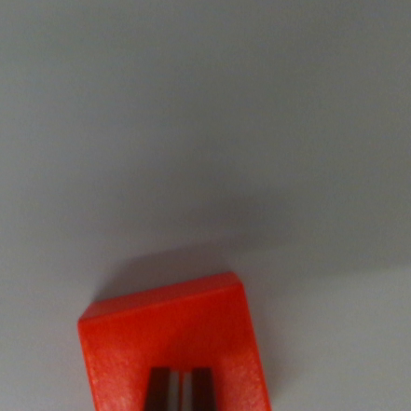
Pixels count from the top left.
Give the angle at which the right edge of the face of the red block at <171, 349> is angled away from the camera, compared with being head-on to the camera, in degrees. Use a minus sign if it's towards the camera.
1
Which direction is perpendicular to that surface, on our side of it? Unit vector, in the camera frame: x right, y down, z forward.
x=0.07, y=0.02, z=-1.00
